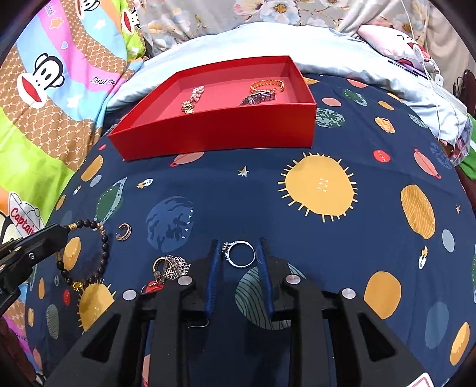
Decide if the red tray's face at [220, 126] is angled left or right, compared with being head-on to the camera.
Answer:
Left
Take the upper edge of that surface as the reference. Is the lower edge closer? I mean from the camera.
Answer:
Nope
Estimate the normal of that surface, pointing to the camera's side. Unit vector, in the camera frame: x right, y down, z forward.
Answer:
(-0.12, 0.82, -0.56)
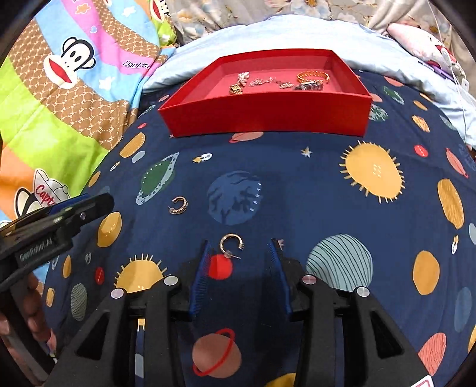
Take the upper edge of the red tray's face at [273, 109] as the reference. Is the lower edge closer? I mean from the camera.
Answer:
Nope
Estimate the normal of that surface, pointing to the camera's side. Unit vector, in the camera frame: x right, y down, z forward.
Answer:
(-0.23, 0.84, -0.50)
